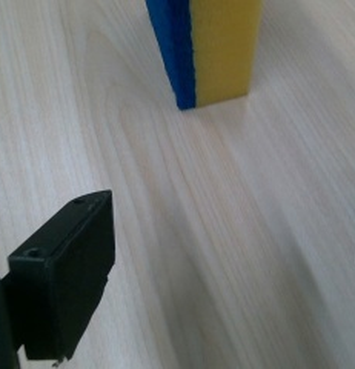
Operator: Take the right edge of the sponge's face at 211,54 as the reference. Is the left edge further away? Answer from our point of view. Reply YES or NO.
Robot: NO
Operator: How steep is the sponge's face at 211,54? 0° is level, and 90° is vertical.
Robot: 89°
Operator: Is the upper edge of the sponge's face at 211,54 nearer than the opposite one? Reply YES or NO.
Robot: YES
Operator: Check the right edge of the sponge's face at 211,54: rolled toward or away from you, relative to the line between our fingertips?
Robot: away
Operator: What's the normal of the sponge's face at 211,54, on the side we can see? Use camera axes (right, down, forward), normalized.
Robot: (0.25, 0.89, -0.37)
